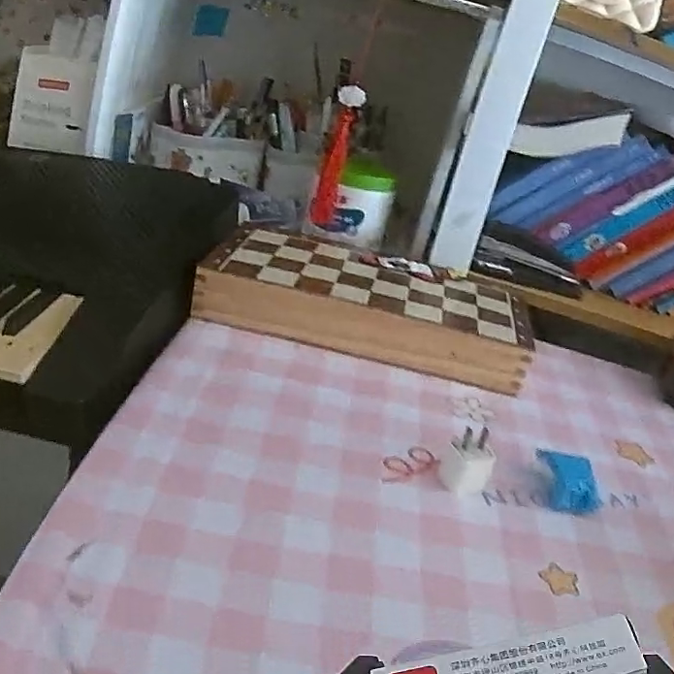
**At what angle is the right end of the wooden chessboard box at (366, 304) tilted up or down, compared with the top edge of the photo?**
15° down

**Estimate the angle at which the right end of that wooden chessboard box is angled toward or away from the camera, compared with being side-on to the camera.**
4° toward the camera

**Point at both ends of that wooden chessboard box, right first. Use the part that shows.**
(533, 352) and (198, 263)

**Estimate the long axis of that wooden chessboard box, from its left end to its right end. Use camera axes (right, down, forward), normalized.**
x=0.96, y=0.26, z=-0.09

